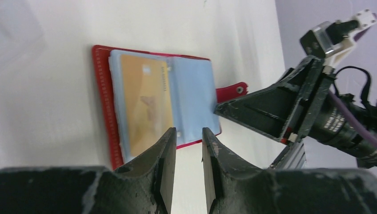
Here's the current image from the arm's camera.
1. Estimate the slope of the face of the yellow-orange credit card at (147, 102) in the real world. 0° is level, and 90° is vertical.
1°.
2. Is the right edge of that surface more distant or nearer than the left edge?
More distant.
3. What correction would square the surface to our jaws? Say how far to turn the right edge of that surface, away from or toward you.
Turn it 49° toward me.
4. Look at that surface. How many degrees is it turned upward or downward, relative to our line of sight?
6° upward.
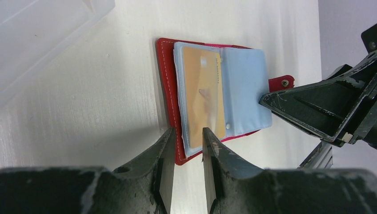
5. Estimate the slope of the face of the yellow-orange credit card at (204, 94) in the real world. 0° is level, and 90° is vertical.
2°.
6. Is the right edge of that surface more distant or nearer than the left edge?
More distant.
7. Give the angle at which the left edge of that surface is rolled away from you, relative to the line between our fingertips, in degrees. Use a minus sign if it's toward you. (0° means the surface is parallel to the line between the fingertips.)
-42
